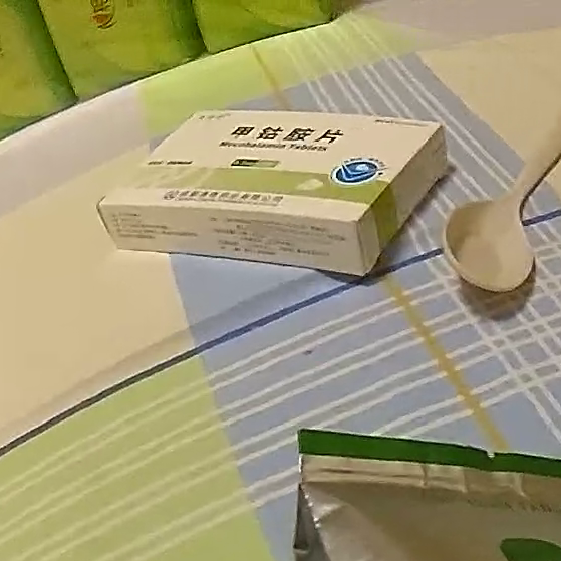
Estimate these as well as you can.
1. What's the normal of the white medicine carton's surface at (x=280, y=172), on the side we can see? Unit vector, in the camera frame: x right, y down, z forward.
(-0.24, -0.74, -0.62)
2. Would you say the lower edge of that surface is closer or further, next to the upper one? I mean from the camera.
closer
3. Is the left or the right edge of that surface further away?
the left edge
